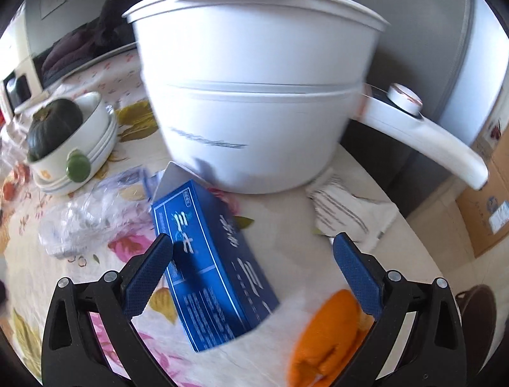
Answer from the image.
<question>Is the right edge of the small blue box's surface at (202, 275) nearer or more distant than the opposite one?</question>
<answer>Nearer</answer>
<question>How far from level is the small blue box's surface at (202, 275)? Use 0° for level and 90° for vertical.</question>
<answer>20°</answer>
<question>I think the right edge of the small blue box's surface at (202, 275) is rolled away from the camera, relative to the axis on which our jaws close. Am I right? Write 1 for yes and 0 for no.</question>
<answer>0</answer>
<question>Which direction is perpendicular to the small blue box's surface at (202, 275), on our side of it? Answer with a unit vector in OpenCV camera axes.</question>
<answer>(-0.29, -0.43, -0.85)</answer>
